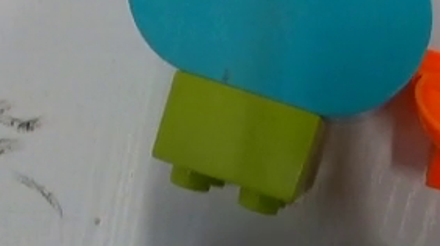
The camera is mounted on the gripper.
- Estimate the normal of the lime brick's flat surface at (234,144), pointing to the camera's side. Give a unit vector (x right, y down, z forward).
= [-0.19, 0.00, -0.98]
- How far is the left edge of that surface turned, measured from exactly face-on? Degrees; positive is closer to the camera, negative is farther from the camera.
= -10
